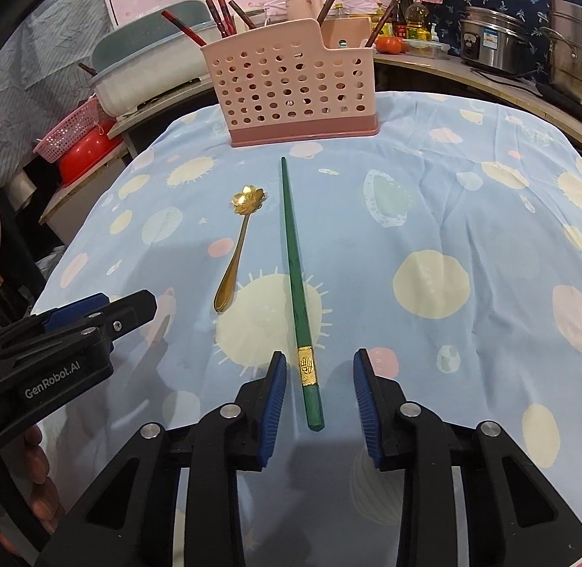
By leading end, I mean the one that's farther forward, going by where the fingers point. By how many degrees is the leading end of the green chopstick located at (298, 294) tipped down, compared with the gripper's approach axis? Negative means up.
-39

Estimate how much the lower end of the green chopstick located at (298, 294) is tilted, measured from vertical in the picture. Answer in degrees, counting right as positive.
7

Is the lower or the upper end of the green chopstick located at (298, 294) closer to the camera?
the lower end

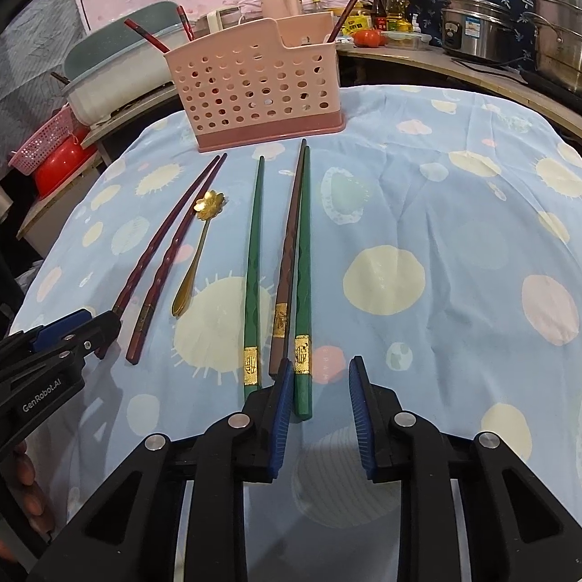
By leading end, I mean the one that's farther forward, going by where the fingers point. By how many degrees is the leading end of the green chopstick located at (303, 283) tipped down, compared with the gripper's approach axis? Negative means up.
-41

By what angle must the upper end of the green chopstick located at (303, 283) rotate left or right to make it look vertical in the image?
turn it 1 deg left

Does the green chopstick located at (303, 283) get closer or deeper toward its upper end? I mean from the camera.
deeper

